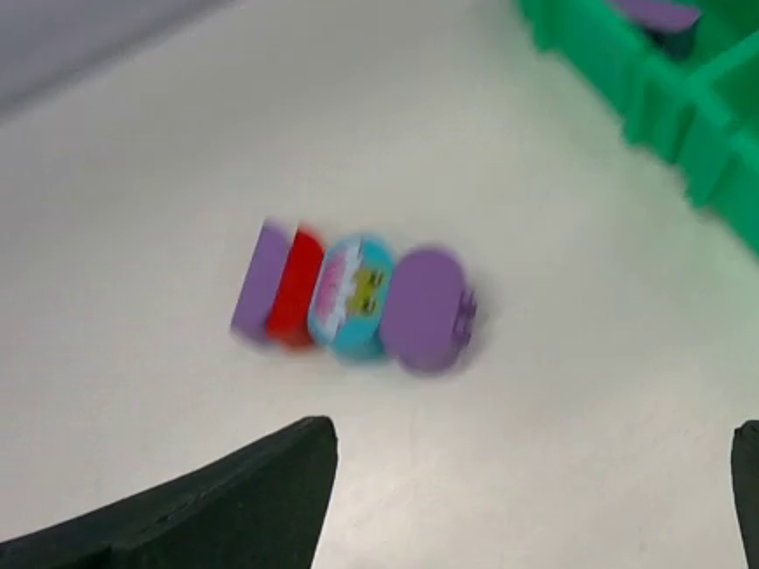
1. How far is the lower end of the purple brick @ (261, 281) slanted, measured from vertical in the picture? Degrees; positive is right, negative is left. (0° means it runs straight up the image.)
-18
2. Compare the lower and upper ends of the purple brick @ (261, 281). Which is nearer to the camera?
Lower.
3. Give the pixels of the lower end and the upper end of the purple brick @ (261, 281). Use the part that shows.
(243, 338) and (279, 225)
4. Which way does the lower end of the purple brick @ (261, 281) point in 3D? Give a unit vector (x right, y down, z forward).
(-0.25, 0.91, -0.33)
